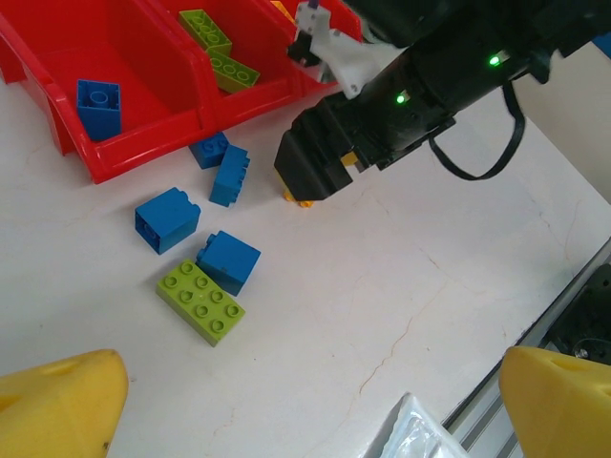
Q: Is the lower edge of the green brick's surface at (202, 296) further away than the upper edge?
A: no
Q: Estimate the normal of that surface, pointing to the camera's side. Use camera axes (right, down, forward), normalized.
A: (0.32, -0.45, -0.83)
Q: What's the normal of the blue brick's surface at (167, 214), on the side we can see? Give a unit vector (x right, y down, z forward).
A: (0.38, -0.46, -0.80)
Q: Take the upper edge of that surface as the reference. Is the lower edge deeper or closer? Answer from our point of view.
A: closer
